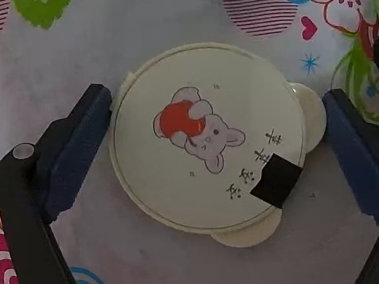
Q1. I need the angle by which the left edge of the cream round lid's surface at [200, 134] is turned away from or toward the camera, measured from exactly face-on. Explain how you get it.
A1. Normal (right, down, forward): (-0.08, 0.02, -1.00)
Result: Away from the camera by 2°.

